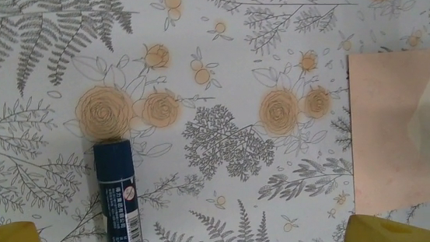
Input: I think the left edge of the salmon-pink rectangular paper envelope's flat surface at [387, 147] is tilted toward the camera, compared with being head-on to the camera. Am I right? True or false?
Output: True
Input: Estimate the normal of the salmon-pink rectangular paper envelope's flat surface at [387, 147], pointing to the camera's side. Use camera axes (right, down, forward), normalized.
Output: x=0.41, y=0.06, z=-0.91
